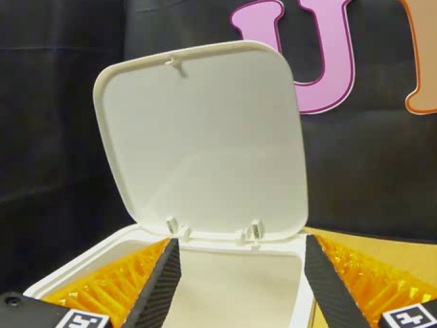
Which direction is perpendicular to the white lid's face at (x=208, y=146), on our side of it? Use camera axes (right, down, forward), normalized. (-0.35, 0.36, -0.86)
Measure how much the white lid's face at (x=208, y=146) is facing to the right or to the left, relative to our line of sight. 23° to the left.
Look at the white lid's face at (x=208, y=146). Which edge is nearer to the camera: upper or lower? The upper edge.
